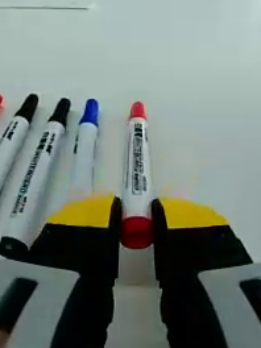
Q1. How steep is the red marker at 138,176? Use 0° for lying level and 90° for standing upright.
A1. 14 degrees

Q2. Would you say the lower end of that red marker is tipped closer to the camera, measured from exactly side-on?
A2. Yes

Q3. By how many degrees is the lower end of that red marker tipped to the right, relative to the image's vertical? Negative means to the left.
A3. 0

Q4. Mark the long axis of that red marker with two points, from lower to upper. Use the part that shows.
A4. 138,249 and 137,102

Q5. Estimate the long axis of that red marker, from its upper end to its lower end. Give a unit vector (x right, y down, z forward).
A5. (-0.02, 0.58, -0.82)

